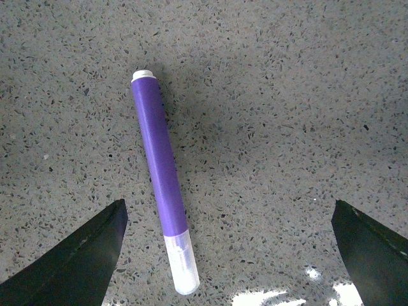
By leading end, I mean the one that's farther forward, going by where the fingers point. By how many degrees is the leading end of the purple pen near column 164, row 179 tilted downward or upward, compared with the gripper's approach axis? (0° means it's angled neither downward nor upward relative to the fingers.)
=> up by 61°
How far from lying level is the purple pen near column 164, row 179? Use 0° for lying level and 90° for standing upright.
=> 3°
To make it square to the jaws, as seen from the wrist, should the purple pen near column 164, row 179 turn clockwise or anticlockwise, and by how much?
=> turn it clockwise by 15°
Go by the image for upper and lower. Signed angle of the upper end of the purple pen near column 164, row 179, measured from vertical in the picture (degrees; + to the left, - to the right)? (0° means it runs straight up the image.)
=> 12
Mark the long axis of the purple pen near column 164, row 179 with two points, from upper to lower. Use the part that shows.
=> column 142, row 70 and column 188, row 294
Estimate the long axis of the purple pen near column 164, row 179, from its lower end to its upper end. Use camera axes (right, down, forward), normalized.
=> (-0.20, -0.98, 0.00)
